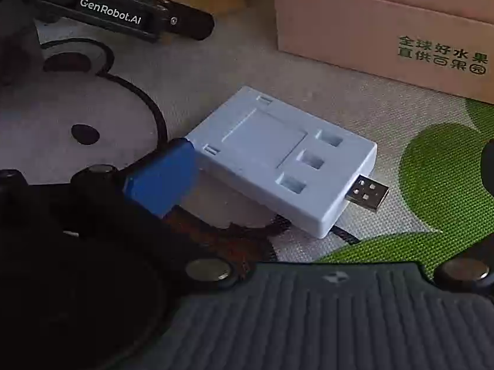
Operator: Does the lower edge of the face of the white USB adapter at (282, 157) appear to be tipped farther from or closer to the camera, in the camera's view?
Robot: Closer
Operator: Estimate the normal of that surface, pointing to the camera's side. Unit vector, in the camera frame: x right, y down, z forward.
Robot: (-0.12, -0.58, -0.81)
